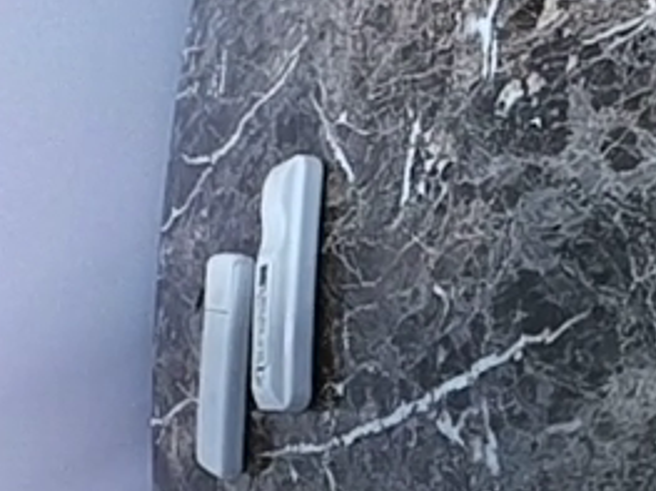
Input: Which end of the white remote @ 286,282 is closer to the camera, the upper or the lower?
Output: the lower end
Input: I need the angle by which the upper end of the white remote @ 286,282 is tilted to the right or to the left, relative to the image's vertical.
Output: 4° to the right
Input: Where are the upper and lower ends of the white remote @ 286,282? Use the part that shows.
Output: 297,155 and 280,410
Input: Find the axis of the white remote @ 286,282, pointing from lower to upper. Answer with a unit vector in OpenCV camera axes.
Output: [0.06, -0.98, 0.20]
